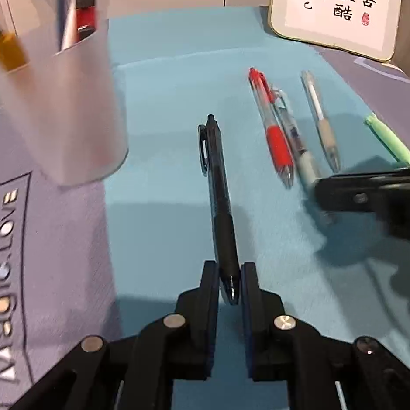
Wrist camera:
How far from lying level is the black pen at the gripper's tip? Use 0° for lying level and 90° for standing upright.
7 degrees.
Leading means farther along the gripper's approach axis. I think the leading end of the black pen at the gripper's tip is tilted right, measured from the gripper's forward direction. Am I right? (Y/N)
N
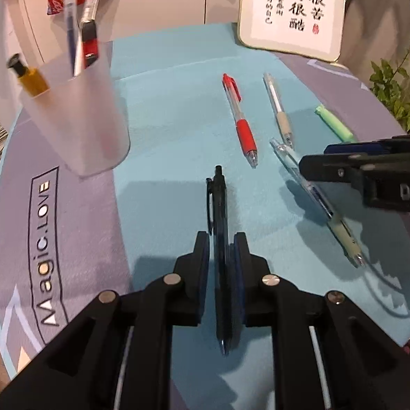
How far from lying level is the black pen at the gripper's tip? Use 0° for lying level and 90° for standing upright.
2 degrees.
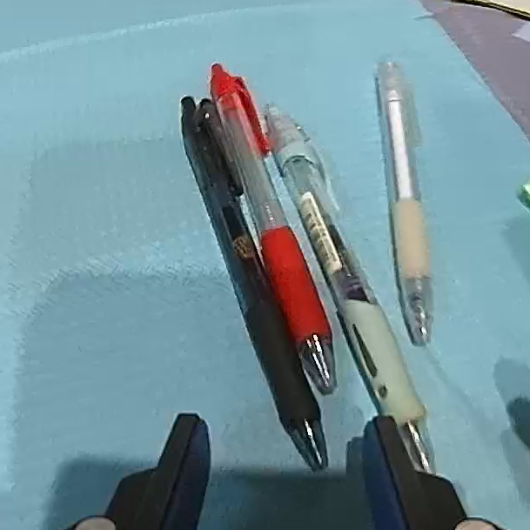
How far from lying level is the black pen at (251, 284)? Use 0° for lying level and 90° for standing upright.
1 degree.
